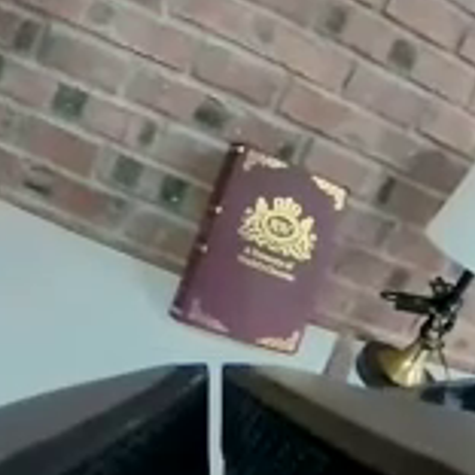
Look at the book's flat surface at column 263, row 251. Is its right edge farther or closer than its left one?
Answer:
Farther.
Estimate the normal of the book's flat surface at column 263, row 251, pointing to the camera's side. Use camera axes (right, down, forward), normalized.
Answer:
x=0.30, y=0.06, z=-0.95
